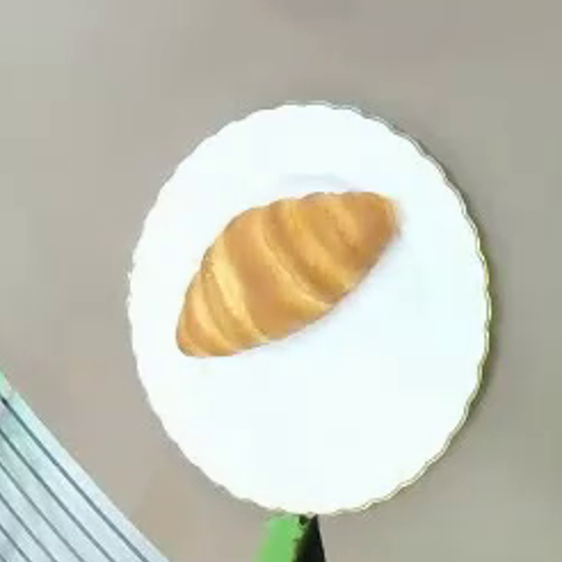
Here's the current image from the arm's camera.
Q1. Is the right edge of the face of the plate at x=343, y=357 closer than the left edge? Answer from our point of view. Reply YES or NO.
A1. YES

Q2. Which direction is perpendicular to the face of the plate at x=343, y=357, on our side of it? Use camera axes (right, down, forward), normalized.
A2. (-0.49, -0.02, -0.87)

